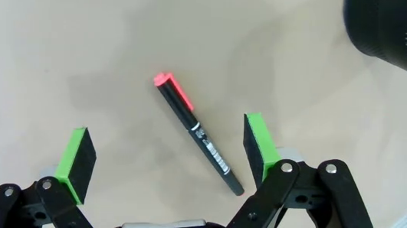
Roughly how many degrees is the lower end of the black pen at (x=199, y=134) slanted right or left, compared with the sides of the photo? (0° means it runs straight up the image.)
34 degrees right.
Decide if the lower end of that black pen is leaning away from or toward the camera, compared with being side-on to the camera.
Away.
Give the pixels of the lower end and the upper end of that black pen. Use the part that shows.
(x=240, y=195) and (x=159, y=73)
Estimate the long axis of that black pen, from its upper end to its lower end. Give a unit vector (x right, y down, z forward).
(0.49, 0.77, 0.41)
